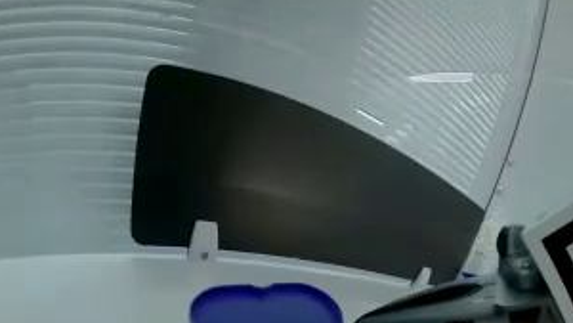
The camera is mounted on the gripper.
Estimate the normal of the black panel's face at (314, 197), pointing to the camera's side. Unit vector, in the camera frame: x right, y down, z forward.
[0.47, -0.01, -0.88]
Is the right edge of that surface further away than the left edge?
Yes.
